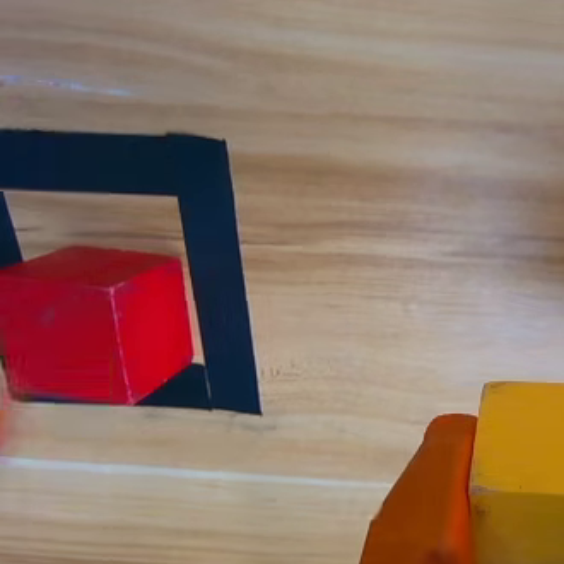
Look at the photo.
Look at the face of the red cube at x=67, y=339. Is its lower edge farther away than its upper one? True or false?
true
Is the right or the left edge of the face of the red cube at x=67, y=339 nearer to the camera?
the right edge
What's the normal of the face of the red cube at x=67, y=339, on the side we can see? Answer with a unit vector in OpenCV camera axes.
x=-0.41, y=0.21, z=-0.89
